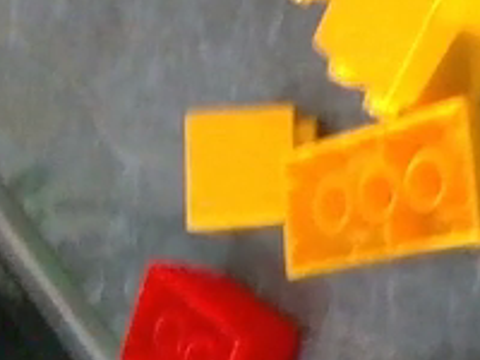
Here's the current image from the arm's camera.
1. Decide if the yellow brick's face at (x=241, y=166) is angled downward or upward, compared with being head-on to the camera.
upward
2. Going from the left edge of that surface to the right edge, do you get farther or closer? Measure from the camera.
closer
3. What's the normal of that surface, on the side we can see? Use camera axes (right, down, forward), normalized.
(-0.22, -0.12, -0.97)
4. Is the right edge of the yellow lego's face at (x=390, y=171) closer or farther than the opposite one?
closer
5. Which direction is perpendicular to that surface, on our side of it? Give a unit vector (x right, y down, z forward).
(-0.79, -0.02, -0.61)
